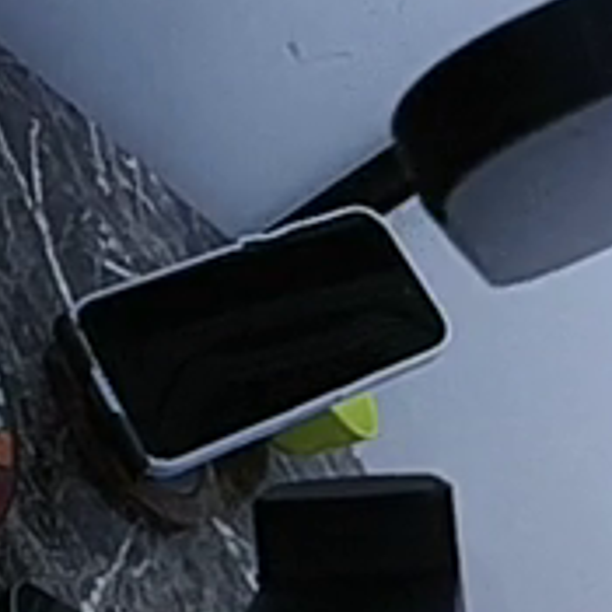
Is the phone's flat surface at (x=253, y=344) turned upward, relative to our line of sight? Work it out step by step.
Normal (right, down, forward): (0.32, -0.48, -0.81)
Result: yes

